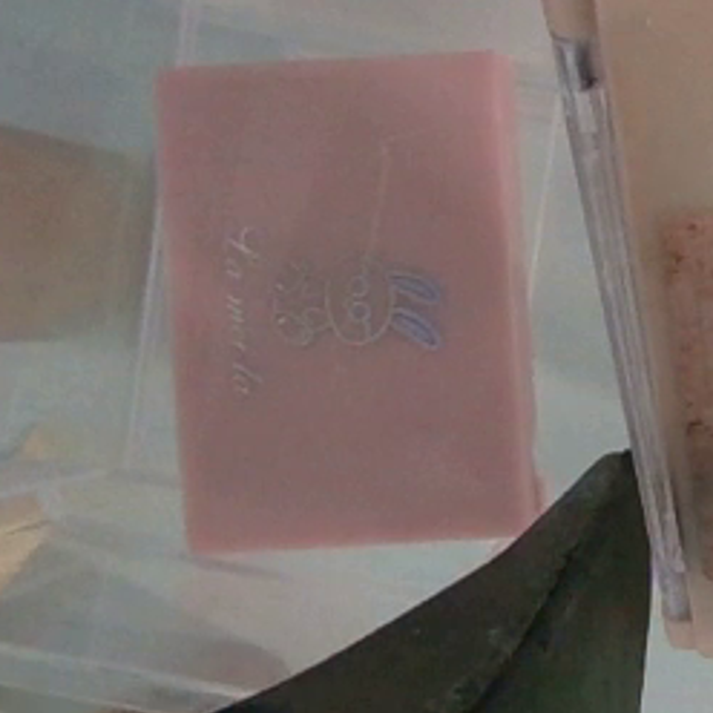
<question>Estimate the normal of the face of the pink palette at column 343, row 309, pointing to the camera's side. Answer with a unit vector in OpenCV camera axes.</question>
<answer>[-0.33, 0.02, -0.95]</answer>
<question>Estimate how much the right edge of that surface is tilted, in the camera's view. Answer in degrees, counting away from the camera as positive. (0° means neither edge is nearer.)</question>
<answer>-19</answer>
